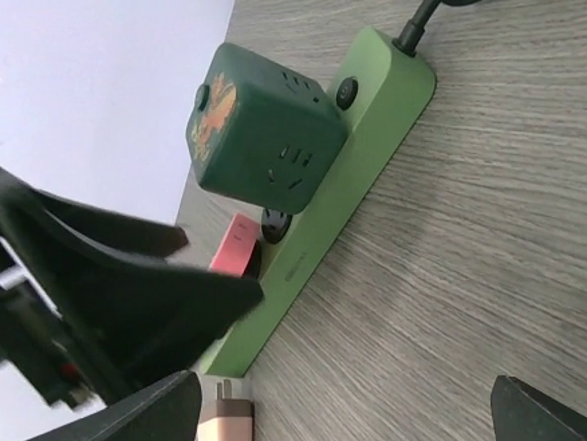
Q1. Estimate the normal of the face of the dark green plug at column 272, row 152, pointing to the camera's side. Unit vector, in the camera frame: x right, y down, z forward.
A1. x=0.31, y=0.62, z=-0.72

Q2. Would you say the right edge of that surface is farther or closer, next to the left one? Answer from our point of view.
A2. farther

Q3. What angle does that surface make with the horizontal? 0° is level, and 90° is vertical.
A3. 85°

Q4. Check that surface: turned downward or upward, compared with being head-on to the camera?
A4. downward

